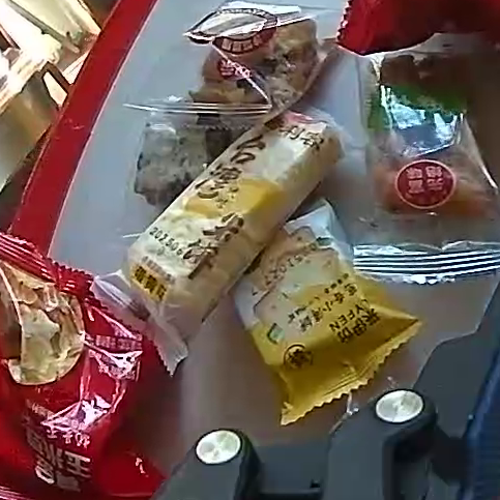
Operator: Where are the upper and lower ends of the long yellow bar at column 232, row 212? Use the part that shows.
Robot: column 327, row 118 and column 143, row 310
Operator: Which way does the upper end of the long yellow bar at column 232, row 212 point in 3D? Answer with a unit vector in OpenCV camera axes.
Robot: (0.68, -0.70, 0.22)
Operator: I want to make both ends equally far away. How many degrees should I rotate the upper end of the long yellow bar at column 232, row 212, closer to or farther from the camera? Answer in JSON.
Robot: {"turn": "closer", "degrees": 14}
